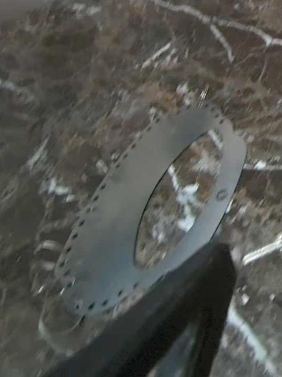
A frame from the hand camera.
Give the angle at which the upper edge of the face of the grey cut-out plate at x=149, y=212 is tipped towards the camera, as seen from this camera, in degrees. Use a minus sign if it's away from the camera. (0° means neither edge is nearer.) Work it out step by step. Normal (right, down, forward): (-0.47, -0.48, -0.74)
Result: -29
